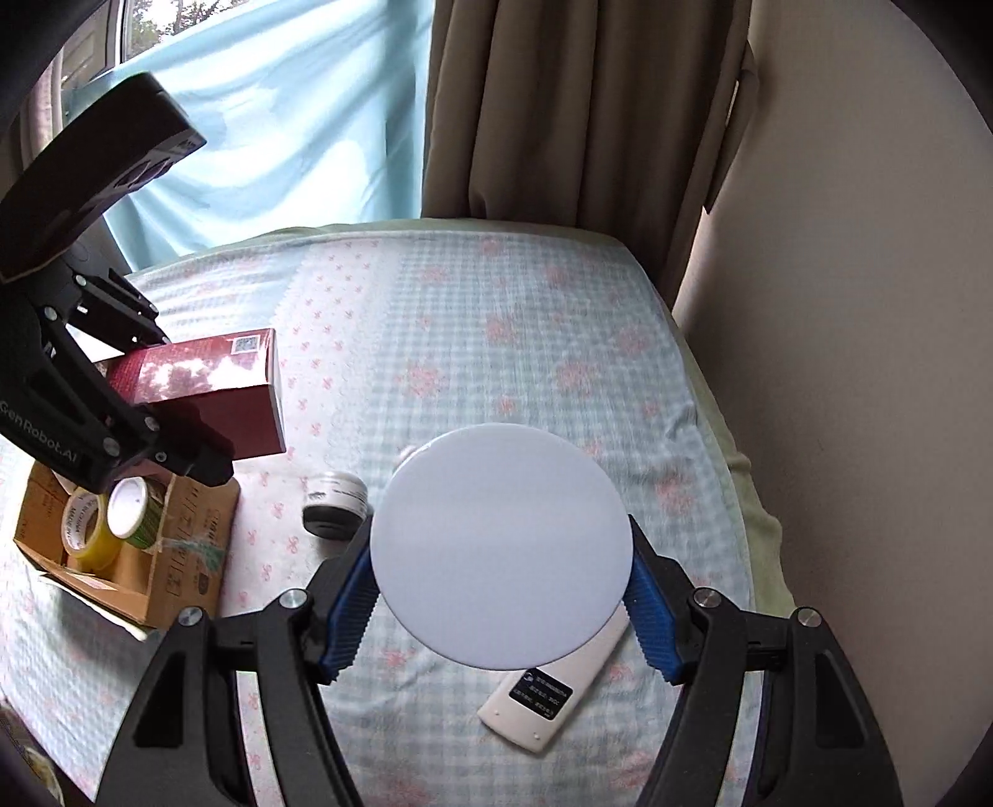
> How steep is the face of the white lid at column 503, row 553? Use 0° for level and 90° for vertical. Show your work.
Normal (right, down, forward): (0.05, -0.50, -0.86)
Up: (0.08, -0.61, -0.79)
Result: 7 degrees
